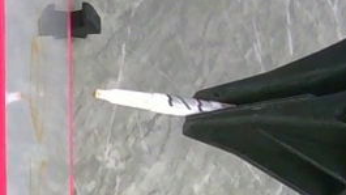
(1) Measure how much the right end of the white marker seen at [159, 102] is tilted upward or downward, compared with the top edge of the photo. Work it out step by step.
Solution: Ends: right [227, 110]; left [94, 94]
Result: 7 degrees downward
